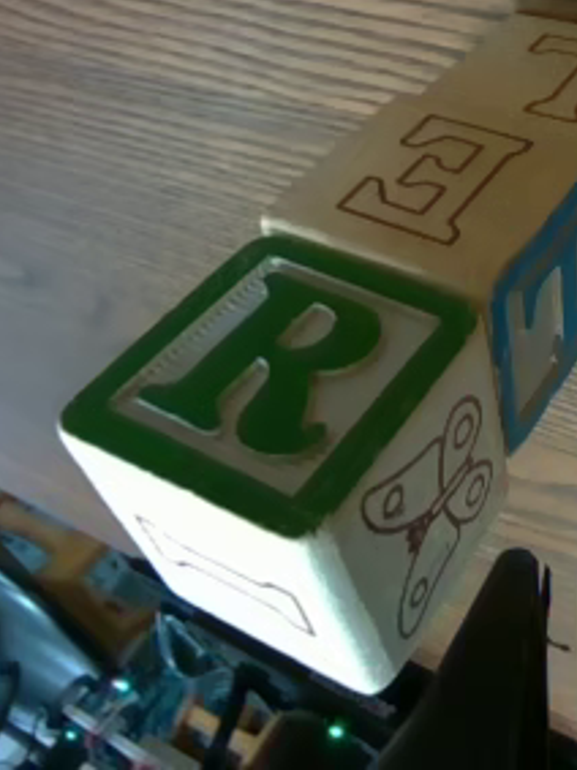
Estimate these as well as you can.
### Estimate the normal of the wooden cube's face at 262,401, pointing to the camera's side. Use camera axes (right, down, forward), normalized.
x=-0.25, y=-0.60, z=-0.76

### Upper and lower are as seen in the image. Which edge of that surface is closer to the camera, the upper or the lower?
the lower edge

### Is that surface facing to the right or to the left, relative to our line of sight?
to the left

